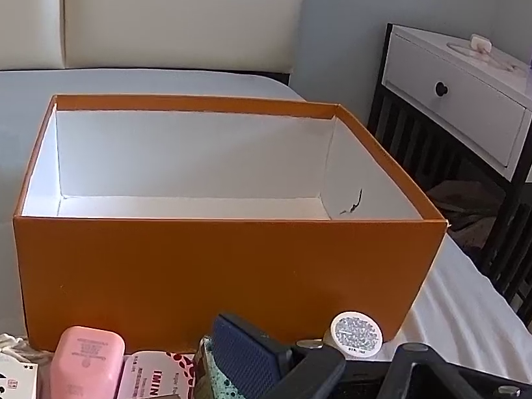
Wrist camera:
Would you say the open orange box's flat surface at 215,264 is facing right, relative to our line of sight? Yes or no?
Yes.
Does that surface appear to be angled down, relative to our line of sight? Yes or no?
Yes.
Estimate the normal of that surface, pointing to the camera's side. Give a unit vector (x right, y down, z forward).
[0.25, 0.52, -0.81]
